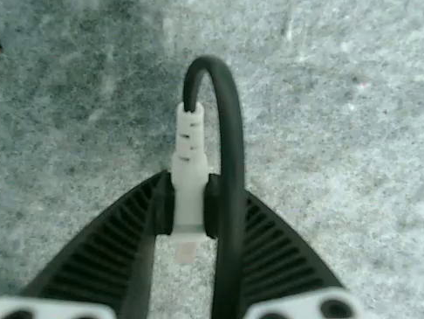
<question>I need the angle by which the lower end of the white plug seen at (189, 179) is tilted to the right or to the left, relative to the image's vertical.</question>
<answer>0°</answer>
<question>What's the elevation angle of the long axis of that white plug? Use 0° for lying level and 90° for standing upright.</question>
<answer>14°</answer>
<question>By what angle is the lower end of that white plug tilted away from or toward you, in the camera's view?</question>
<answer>1° toward me</answer>
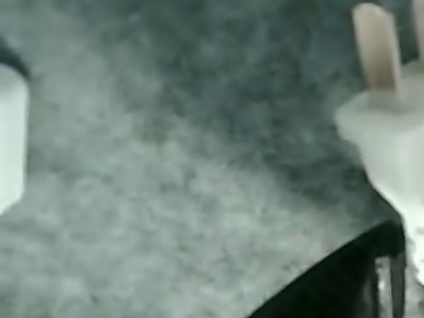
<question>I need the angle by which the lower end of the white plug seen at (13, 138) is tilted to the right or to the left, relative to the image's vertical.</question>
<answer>1° to the left</answer>
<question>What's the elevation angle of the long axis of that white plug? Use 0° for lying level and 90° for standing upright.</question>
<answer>2°</answer>
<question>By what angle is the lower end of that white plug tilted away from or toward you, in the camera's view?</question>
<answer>33° away from me</answer>
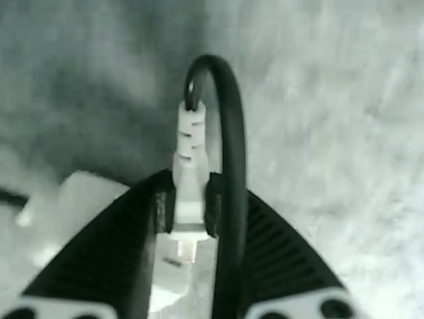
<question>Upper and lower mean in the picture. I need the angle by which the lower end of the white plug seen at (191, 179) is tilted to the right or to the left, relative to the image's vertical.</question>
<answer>3° to the left</answer>
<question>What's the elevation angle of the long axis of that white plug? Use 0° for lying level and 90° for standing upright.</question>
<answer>23°</answer>
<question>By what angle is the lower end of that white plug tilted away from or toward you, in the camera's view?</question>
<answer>25° away from me</answer>
